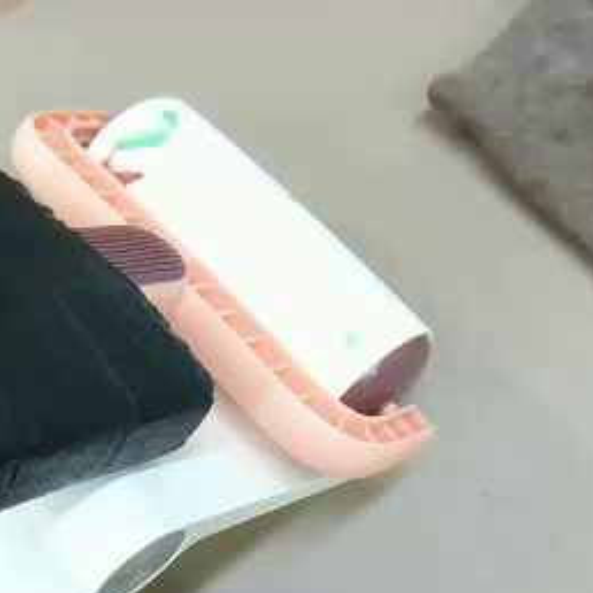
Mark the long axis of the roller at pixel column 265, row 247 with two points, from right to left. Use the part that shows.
column 405, row 390 and column 119, row 112
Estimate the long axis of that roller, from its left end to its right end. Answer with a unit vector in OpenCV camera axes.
[0.66, 0.68, -0.30]
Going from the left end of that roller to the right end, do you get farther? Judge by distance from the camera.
no
